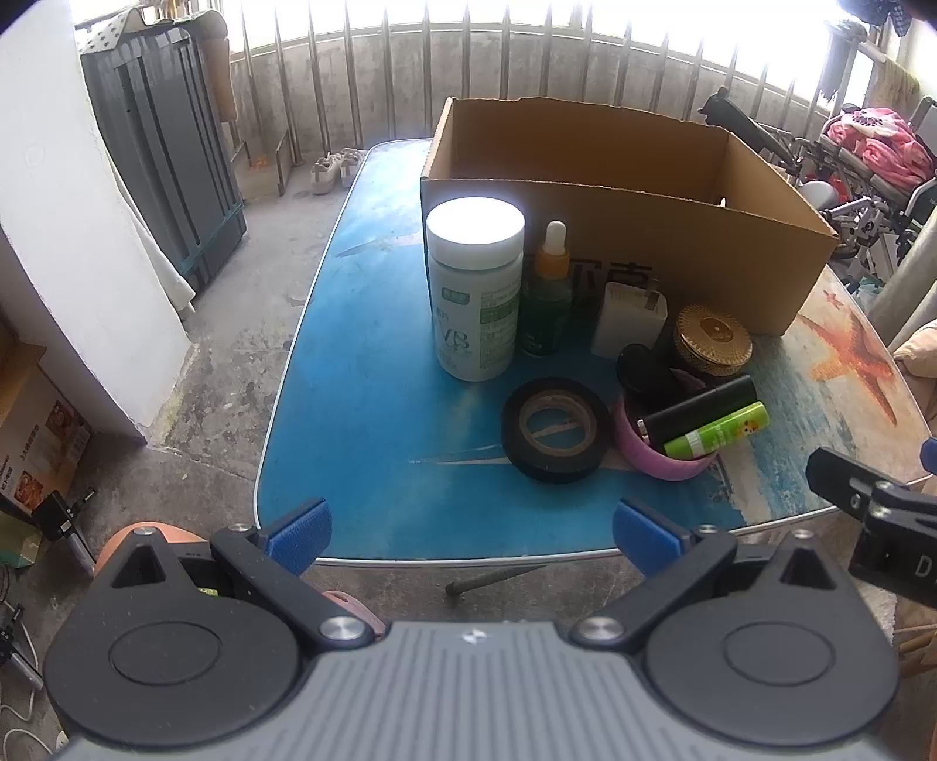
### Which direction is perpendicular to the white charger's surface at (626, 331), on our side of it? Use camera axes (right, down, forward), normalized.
(-0.26, 0.74, -0.62)

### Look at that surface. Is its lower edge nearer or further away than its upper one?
Further away

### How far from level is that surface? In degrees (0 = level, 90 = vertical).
90°

